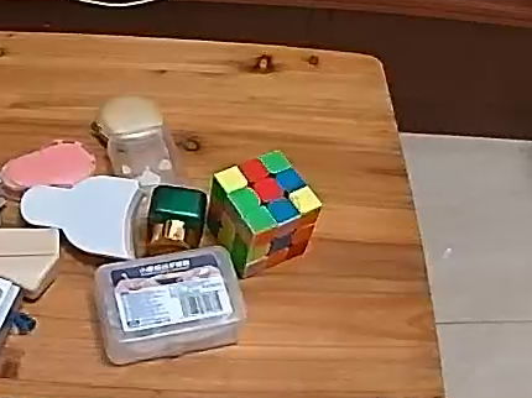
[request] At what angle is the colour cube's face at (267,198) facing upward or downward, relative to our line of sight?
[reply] upward by 37°
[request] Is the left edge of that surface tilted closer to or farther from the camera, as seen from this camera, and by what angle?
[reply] closer to the camera by 13°
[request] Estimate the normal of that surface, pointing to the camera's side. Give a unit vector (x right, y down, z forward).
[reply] (0.18, -0.59, -0.79)
